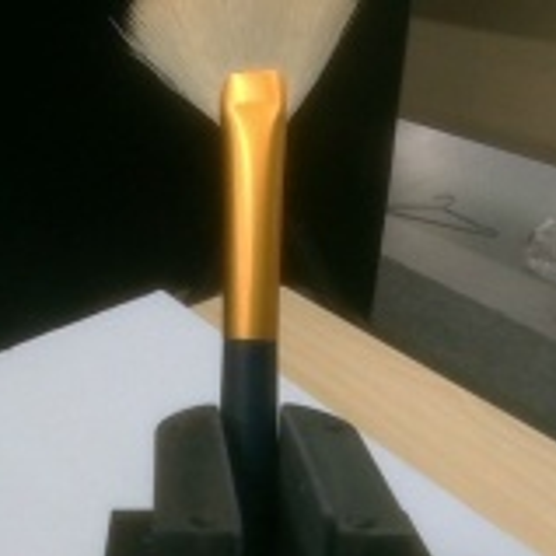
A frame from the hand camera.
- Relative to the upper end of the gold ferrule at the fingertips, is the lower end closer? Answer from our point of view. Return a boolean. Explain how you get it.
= Ends: lower (255,337); upper (254,71)
Axis, upper to lower (right, down, forward): (0.01, 1.00, -0.09)
Result: True
